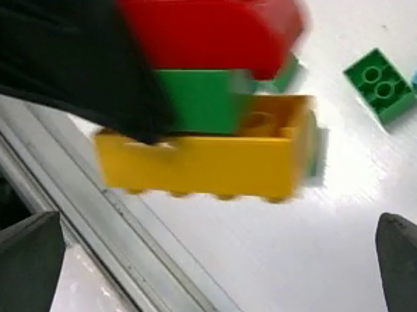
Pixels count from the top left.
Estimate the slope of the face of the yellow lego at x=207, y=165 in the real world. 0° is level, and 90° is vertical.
49 degrees.
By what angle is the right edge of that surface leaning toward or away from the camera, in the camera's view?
Toward by 20 degrees.
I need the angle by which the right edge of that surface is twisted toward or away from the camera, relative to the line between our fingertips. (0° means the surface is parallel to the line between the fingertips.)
Toward by 14 degrees.
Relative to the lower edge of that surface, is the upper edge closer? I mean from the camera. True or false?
True.
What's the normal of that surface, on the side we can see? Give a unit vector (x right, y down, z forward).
x=-0.29, y=0.52, z=-0.80
